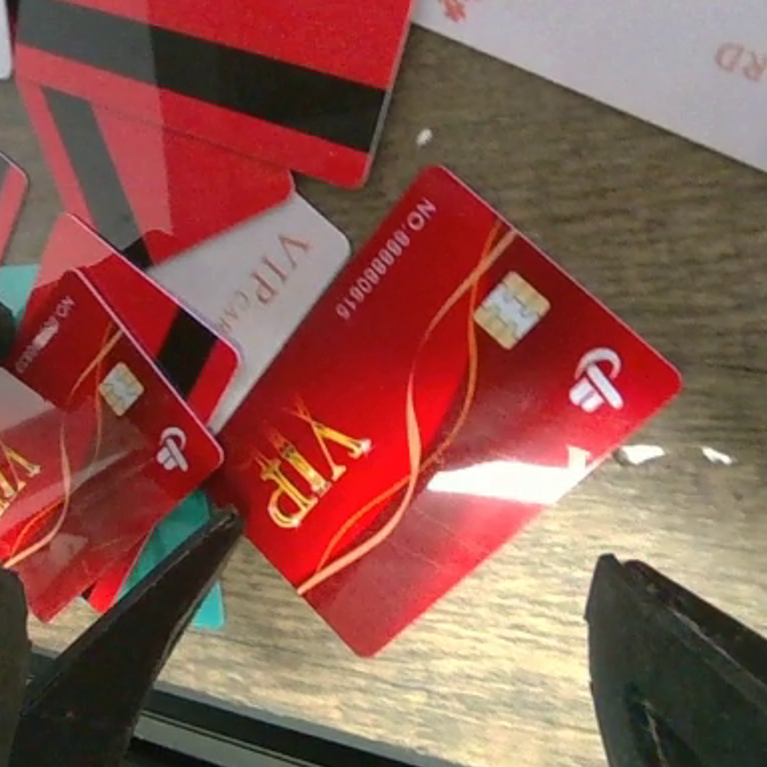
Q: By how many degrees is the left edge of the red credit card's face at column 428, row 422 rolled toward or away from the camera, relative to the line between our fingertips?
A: 28 degrees away
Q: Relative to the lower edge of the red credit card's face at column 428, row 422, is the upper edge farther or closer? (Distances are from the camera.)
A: Closer
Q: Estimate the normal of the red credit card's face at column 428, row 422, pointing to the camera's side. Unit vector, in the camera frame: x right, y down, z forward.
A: [-0.38, 0.27, -0.89]
